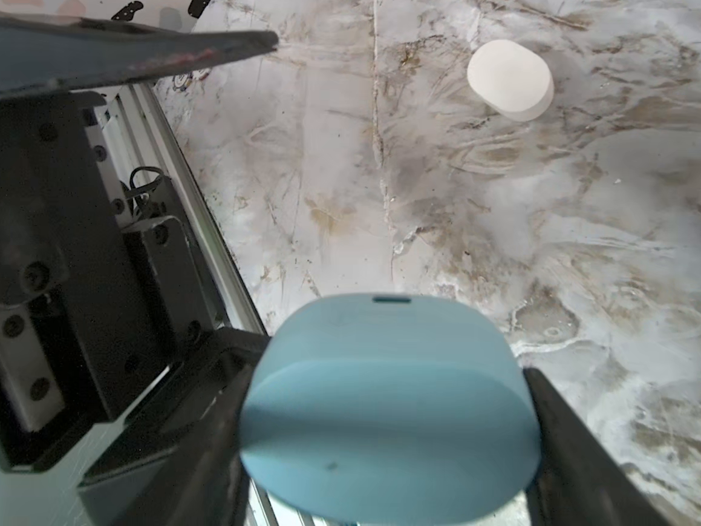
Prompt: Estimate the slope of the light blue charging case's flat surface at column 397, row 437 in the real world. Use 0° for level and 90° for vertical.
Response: 42°.

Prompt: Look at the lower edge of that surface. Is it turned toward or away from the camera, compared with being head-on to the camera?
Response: Away from the camera.

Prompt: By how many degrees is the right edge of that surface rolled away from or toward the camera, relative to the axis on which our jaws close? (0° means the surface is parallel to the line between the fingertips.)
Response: Toward the camera by 1°.

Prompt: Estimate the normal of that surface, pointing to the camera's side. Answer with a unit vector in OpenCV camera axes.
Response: x=-0.11, y=0.44, z=-0.89

